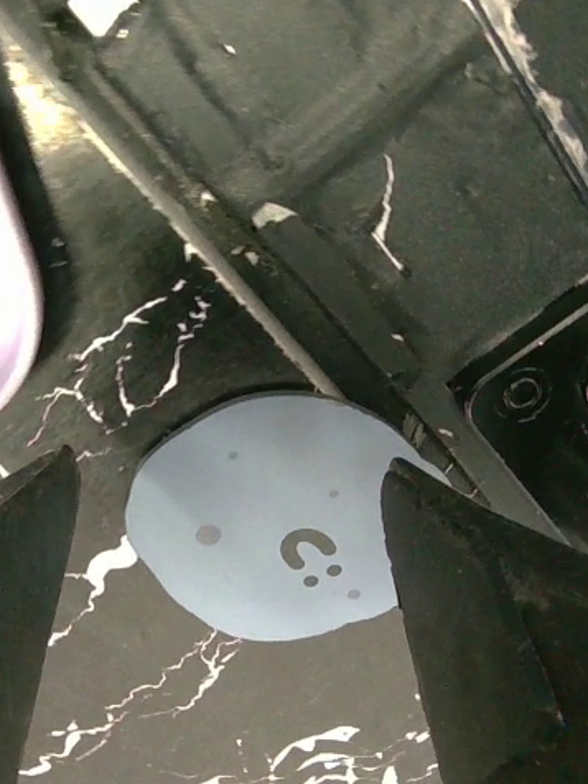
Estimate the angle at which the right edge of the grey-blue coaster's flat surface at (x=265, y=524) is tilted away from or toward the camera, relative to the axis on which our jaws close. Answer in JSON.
{"direction": "away", "degrees": 1}
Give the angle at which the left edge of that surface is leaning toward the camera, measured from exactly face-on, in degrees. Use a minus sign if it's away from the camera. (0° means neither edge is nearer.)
4
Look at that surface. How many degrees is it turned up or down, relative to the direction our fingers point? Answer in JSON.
{"direction": "up", "degrees": 23}
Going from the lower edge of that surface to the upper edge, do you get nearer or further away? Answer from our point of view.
nearer
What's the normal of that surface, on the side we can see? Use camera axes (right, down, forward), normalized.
(0.09, 0.45, -0.89)
